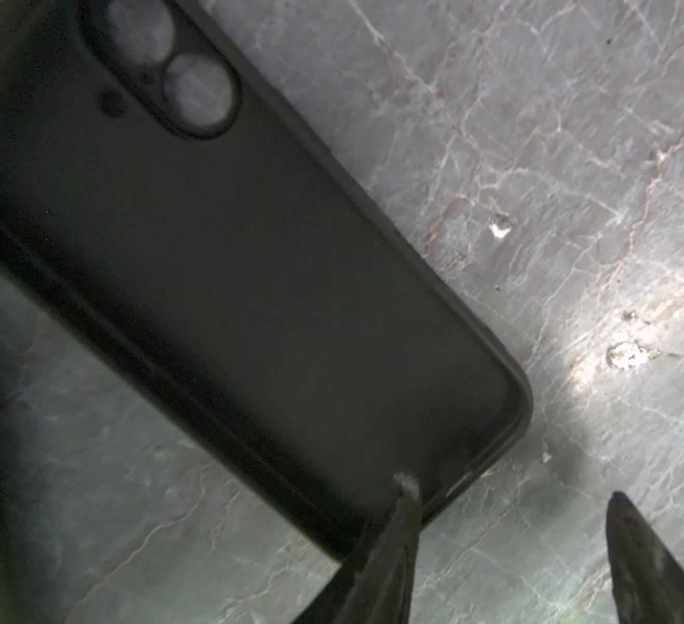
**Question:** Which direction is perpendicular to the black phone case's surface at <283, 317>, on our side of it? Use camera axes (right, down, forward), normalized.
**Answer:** x=-0.35, y=0.15, z=-0.92

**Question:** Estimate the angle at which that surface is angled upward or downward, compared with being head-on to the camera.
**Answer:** 10 deg down

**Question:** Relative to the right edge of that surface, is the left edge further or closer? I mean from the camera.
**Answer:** further

